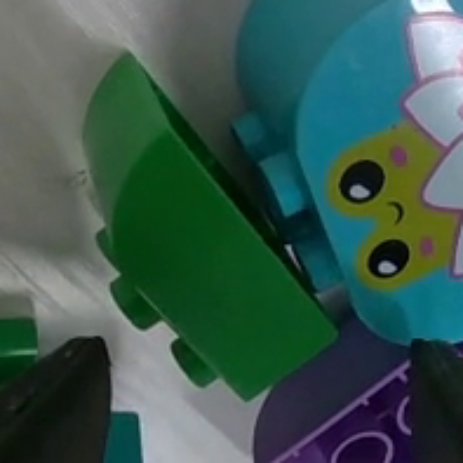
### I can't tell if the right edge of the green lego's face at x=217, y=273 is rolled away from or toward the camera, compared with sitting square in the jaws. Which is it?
Away

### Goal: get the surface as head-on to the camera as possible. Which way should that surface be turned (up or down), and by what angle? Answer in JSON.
{"turn": "up", "degrees": 27}

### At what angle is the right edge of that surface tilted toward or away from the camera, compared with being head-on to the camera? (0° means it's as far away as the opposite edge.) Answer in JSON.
{"direction": "away", "degrees": 8}

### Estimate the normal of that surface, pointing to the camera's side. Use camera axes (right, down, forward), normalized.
[0.13, 0.40, -0.91]

